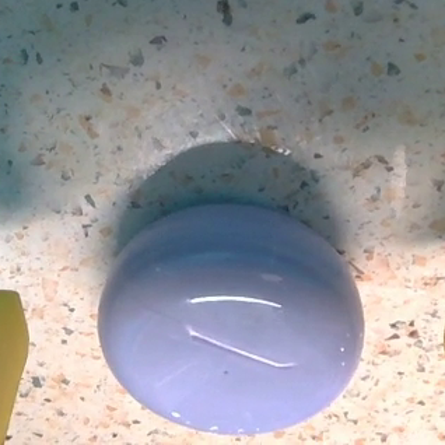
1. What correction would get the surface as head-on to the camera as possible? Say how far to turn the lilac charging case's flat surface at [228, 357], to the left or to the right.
Turn it 5° to the right
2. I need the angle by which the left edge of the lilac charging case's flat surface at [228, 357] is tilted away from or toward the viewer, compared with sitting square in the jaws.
4° away from the viewer
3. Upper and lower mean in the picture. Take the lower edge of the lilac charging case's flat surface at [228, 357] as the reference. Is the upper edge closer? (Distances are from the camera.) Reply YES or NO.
YES
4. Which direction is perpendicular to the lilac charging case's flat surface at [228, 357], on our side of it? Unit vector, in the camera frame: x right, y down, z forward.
[-0.08, 0.55, -0.83]
